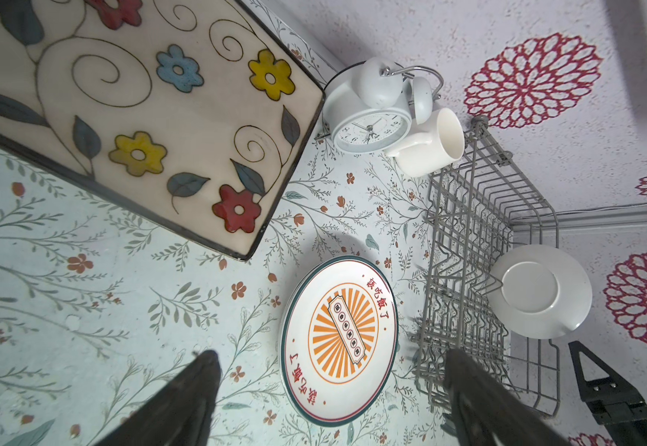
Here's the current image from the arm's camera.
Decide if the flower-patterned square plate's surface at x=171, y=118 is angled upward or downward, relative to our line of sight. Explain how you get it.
Normal (right, down, forward): x=0.50, y=-0.14, z=-0.86
Result: upward
